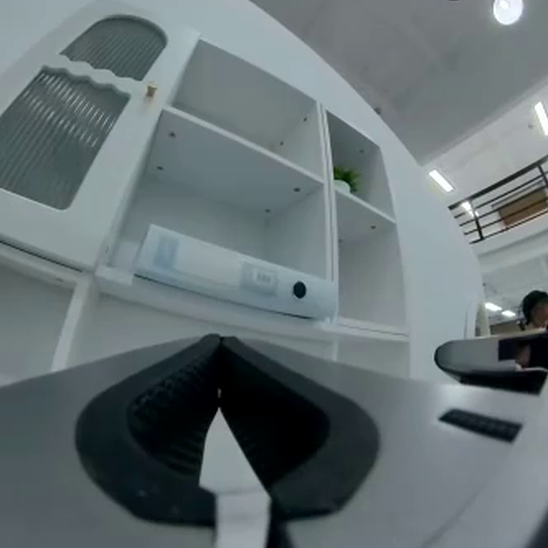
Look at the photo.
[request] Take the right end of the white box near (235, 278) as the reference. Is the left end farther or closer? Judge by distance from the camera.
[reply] closer
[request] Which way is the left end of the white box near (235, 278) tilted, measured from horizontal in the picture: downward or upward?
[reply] upward
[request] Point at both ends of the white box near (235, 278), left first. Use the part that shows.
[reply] (138, 248) and (337, 304)
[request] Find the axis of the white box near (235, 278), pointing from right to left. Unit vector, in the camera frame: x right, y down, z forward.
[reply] [-0.80, -0.23, -0.55]
